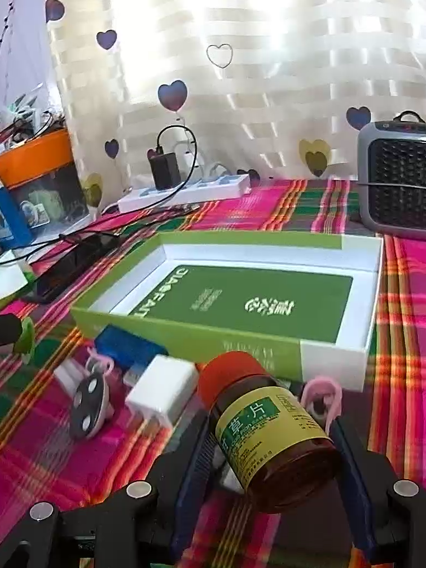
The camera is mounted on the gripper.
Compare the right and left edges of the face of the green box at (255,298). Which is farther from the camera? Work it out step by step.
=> Normal (right, down, forward): x=-0.21, y=-0.84, z=-0.50
Result: left
